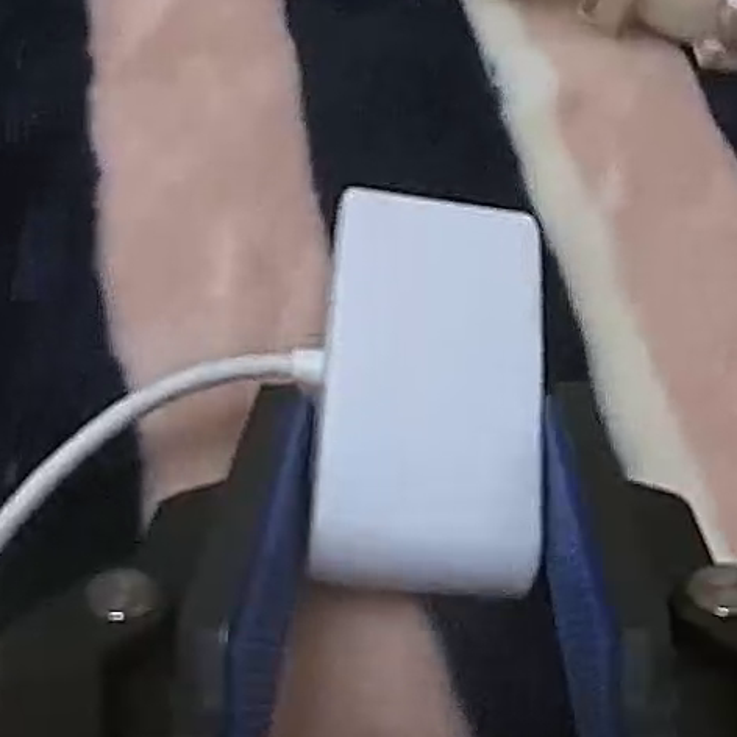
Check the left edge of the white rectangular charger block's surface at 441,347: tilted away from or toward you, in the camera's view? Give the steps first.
Normal (right, down, forward): (0.12, -0.41, -0.91)
Result: Toward me
